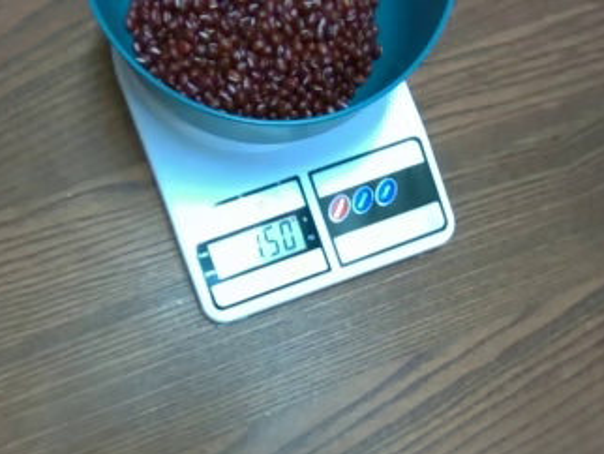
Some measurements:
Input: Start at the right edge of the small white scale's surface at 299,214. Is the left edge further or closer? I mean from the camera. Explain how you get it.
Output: Normal (right, down, forward): (0.18, -0.16, -0.97)
Result: closer
